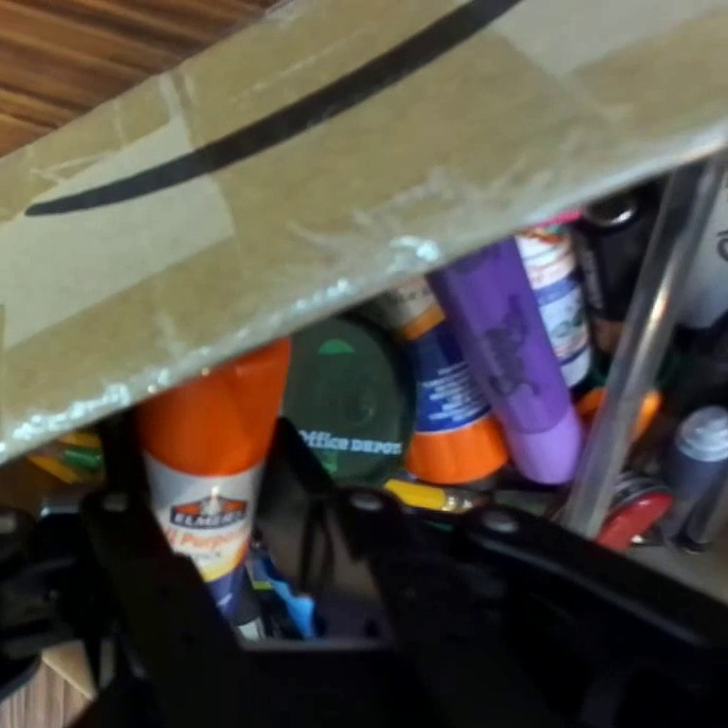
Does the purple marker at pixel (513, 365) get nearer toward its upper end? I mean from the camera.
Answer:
Yes.
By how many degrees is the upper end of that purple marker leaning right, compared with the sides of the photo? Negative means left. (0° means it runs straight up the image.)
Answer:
-23
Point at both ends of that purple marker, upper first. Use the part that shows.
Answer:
(465, 254) and (563, 483)
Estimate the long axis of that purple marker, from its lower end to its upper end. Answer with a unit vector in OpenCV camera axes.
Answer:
x=-0.33, y=-0.56, z=-0.76
